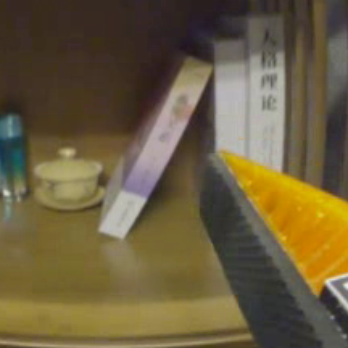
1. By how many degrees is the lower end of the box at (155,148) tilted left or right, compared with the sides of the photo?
29 degrees left.
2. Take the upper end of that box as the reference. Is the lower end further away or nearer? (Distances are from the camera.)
Further away.
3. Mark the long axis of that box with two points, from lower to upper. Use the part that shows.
(105,235) and (201,59)
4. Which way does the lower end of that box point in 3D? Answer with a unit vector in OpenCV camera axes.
(-0.40, 0.86, 0.31)
